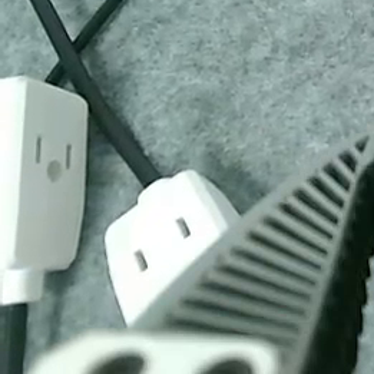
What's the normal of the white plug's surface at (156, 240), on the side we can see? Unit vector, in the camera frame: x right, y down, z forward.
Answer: (-0.56, -0.42, -0.71)
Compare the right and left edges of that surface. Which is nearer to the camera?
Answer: the right edge
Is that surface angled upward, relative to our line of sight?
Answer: yes
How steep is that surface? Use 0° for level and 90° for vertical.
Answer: 13°
